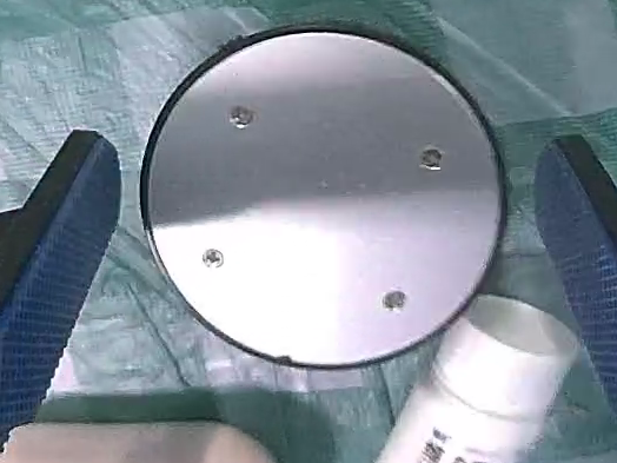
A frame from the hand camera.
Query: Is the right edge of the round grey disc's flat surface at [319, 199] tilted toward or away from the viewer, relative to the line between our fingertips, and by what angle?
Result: 5° toward
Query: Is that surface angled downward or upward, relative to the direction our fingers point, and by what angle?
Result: 17° up
